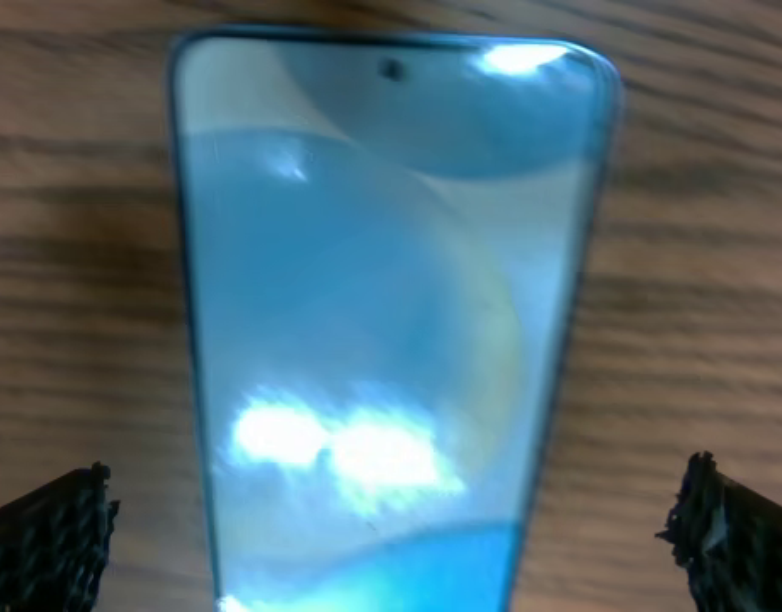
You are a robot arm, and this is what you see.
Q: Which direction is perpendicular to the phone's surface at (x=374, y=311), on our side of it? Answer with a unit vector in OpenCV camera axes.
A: (0.05, 0.37, -0.93)
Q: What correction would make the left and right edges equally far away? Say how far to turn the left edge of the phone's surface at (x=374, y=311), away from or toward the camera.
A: Turn it away from the camera by 1 deg.
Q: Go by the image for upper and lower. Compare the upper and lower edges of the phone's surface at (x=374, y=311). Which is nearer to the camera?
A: Upper.
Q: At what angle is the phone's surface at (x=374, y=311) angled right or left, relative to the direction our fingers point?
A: Right by 2 deg.
